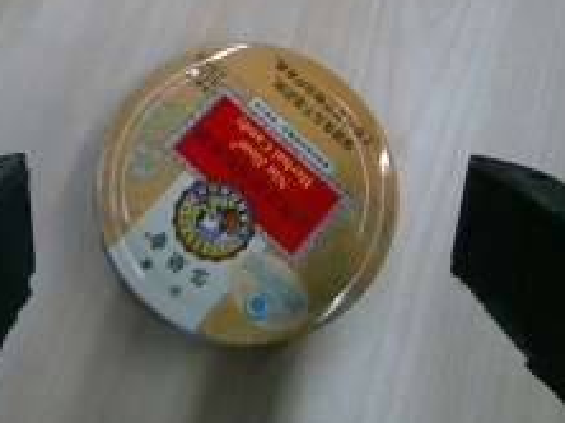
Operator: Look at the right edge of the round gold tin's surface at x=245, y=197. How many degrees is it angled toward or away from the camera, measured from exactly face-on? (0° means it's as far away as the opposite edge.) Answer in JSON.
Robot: {"direction": "away", "degrees": 9}
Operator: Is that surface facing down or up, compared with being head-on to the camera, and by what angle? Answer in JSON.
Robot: {"direction": "up", "degrees": 10}
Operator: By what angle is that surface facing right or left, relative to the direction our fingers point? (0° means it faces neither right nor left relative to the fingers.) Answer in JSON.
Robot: {"direction": "right", "degrees": 4}
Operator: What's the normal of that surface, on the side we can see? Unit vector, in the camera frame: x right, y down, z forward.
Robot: (0.22, -0.15, -0.97)
